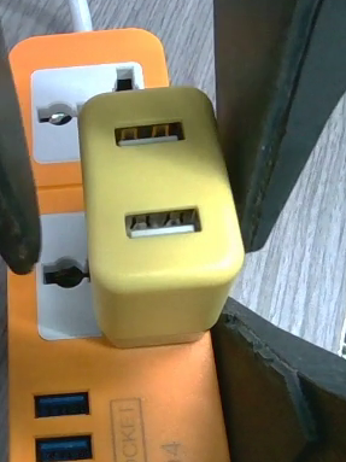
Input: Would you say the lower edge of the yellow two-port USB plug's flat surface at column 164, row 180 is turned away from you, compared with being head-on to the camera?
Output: no
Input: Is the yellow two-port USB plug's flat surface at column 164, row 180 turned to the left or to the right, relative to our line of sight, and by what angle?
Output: right by 3°
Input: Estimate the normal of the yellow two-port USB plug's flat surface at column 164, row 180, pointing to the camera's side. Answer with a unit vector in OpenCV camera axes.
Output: (0.06, -0.38, -0.92)
